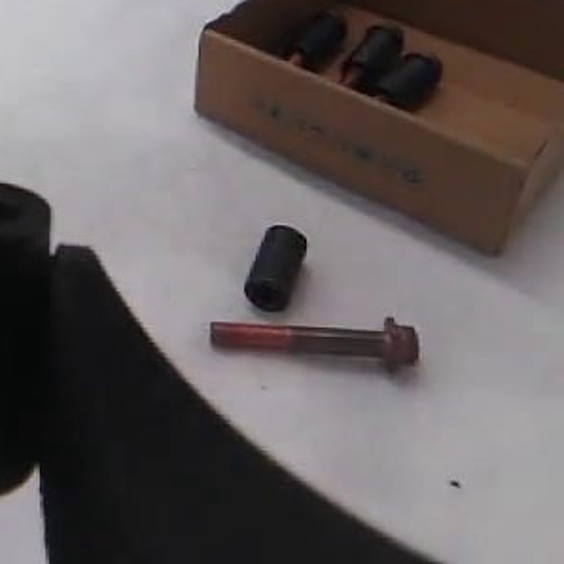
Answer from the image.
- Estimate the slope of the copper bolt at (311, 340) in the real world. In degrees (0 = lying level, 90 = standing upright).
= 4 deg
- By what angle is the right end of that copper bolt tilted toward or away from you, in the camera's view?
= away by 7 deg
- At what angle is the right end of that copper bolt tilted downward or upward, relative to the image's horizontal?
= down by 4 deg
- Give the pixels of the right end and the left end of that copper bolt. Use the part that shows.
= (419, 347) and (210, 334)
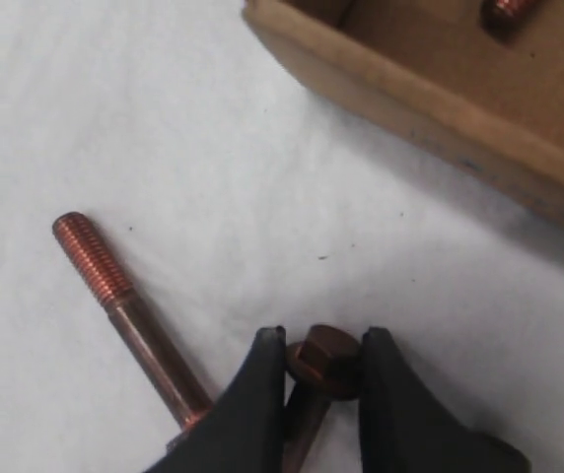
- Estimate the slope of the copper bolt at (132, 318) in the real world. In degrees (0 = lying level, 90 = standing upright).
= 6 deg
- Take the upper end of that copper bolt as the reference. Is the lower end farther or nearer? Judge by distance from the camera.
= nearer
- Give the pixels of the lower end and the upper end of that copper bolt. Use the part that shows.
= (200, 420) and (63, 215)
